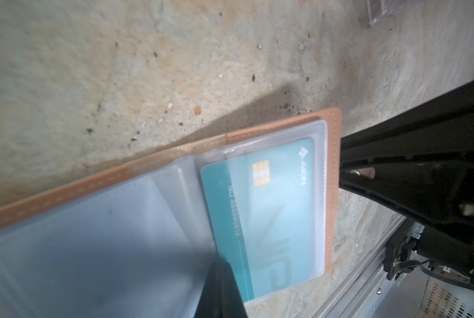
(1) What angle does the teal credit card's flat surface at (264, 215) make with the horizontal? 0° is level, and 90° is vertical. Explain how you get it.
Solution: Normal (right, down, forward): (0.33, 0.24, -0.91)
Up: (0.60, 0.15, -0.79)
Result: 18 degrees.
